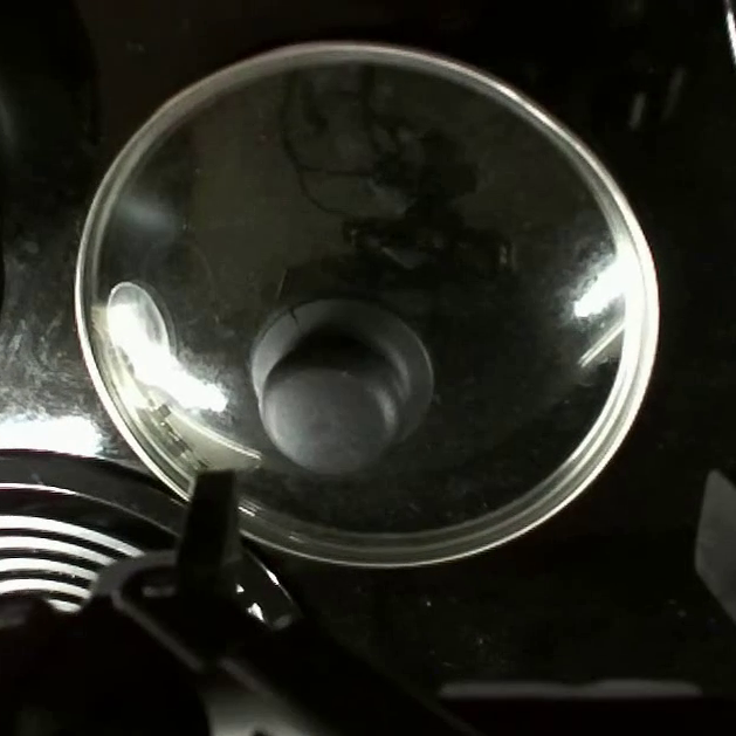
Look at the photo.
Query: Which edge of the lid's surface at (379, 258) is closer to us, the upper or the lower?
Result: The upper edge.
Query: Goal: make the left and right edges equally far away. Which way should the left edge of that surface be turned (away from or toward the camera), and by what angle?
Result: Turn it 5 deg toward the camera.
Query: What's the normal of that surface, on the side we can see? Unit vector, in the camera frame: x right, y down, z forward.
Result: x=-0.09, y=0.52, z=-0.85
